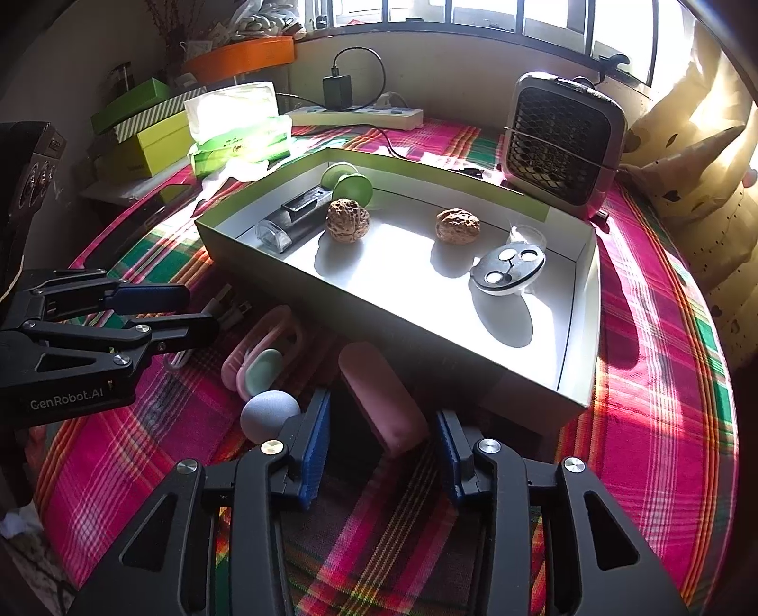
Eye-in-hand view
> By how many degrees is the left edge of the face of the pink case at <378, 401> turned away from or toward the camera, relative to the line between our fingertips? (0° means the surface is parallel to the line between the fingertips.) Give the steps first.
Normal (right, down, forward): [-0.03, -0.62, -0.78]
Line between the fingertips: [1.00, 0.00, 0.01]
Result: 3 deg away from the camera
